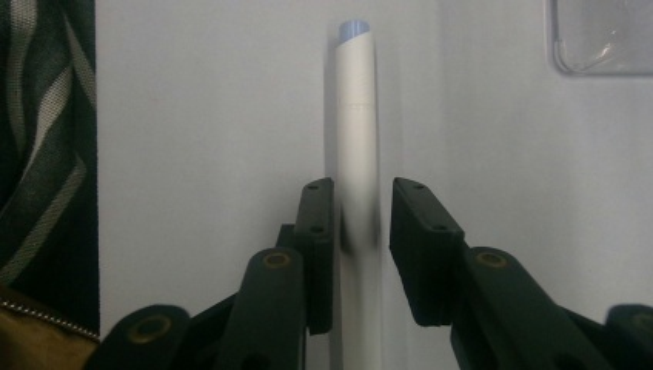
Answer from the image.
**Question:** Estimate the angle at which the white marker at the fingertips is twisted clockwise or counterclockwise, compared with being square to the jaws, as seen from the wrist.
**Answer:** 1° counterclockwise

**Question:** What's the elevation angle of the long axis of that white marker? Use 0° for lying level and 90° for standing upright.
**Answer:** 4°

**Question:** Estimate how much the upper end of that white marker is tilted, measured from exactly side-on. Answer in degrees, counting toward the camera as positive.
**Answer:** -5

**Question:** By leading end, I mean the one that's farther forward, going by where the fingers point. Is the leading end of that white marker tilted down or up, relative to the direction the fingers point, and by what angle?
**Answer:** 67° up

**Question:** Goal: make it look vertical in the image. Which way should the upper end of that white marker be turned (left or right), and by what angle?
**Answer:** turn it 2° right

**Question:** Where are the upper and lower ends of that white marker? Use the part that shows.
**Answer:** column 354, row 20 and column 363, row 369

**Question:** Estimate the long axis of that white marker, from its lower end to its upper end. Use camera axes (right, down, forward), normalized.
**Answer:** x=-0.02, y=-1.00, z=0.09

